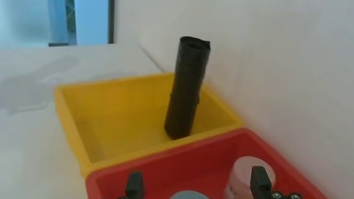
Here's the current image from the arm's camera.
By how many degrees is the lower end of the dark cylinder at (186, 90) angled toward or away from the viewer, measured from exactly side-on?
Away from the viewer by 32 degrees.
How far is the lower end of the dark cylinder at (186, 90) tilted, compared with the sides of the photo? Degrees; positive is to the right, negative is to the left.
-12
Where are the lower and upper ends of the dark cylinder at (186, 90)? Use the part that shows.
(176, 139) and (197, 38)
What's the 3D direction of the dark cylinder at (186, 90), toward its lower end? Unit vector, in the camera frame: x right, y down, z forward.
x=-0.16, y=0.83, z=0.54
